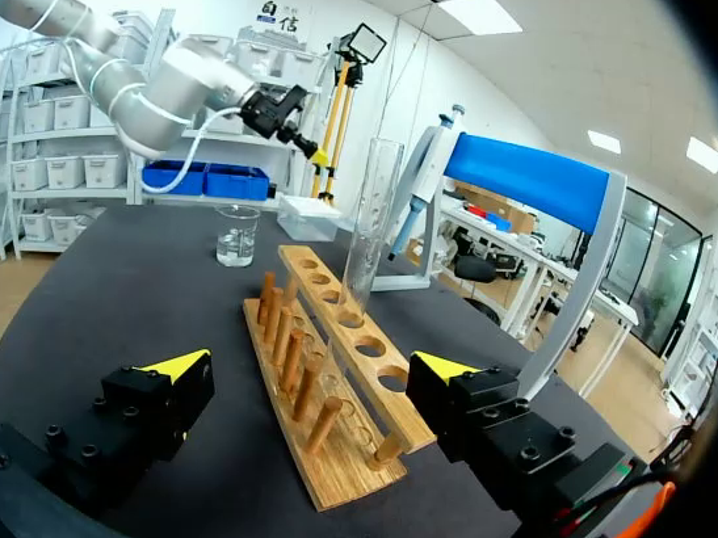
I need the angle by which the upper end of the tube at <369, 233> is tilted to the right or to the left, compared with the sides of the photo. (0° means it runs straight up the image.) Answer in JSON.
{"direction": "right", "degrees": 13}

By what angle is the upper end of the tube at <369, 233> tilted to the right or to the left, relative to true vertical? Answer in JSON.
{"direction": "left", "degrees": 2}

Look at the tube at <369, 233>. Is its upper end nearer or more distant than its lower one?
Nearer

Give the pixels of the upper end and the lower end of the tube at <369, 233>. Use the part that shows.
<388, 140> and <346, 326>

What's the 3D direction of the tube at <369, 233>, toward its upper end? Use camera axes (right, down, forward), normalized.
[0.21, -0.86, -0.46]

